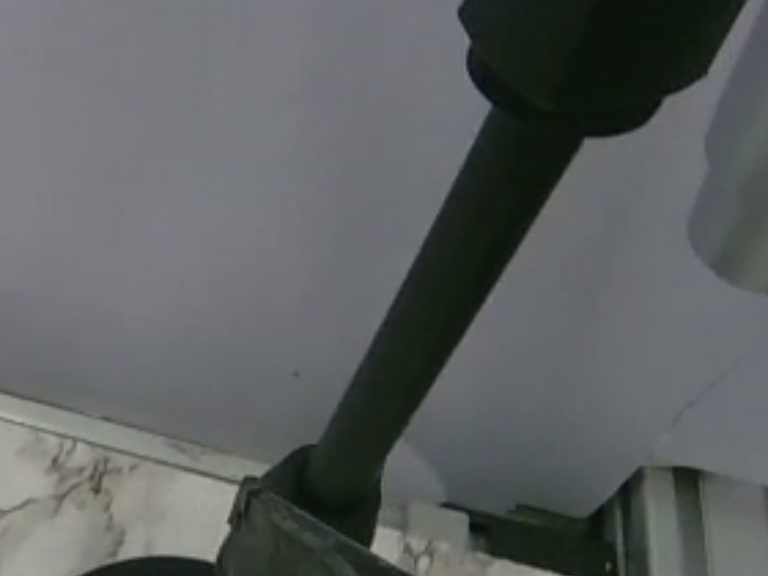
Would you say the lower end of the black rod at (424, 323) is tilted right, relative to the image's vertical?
No.
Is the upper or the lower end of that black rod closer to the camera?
Upper.
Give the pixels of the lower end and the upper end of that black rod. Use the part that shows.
(313, 512) and (545, 116)
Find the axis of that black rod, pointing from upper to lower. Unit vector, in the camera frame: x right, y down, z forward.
x=-0.29, y=0.62, z=0.73
